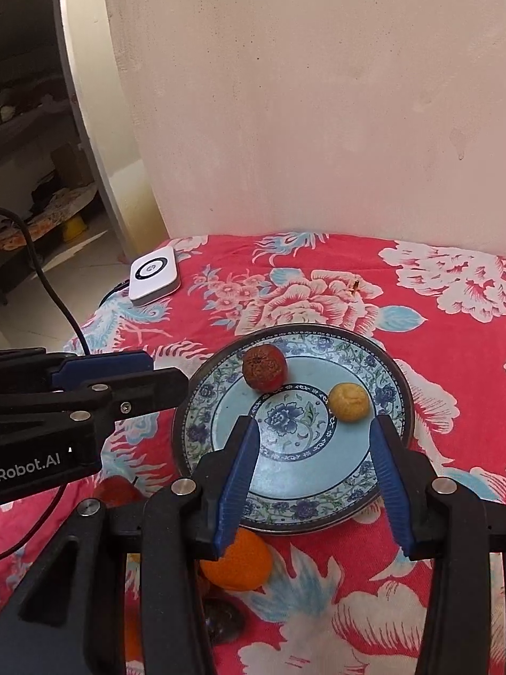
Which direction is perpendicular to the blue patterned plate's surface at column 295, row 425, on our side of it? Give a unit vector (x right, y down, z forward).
(-0.24, -0.70, -0.67)

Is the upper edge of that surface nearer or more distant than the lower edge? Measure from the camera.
more distant

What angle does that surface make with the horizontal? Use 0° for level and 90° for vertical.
0 degrees

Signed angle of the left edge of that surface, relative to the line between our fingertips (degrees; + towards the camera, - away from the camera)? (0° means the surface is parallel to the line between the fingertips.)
-7

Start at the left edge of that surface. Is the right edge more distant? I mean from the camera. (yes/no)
no

